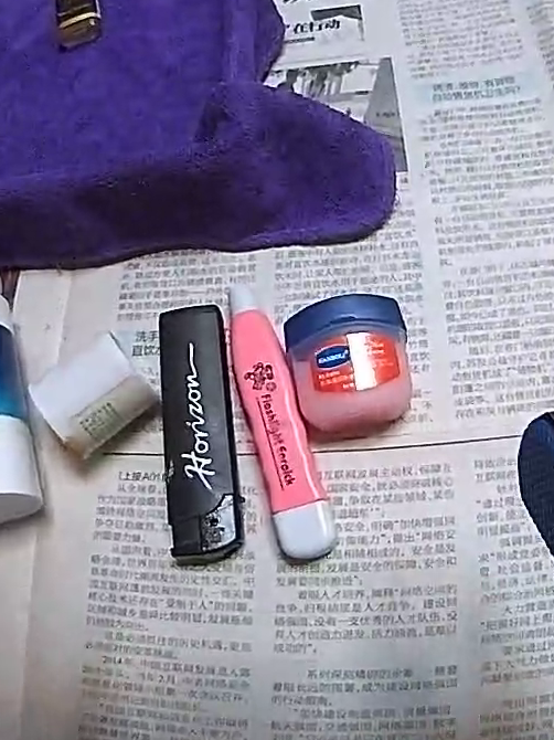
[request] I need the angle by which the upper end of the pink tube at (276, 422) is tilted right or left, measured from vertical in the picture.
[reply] left by 14°
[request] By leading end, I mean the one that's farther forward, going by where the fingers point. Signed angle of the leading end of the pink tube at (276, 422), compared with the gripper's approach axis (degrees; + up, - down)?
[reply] 38
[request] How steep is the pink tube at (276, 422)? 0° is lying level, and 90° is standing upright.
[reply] 1°
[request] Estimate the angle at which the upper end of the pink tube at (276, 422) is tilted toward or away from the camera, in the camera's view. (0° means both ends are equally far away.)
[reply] away by 19°
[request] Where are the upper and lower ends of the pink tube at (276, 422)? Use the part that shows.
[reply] (241, 284) and (311, 560)
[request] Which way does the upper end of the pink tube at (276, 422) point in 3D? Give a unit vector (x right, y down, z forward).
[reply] [-0.24, -0.89, 0.38]
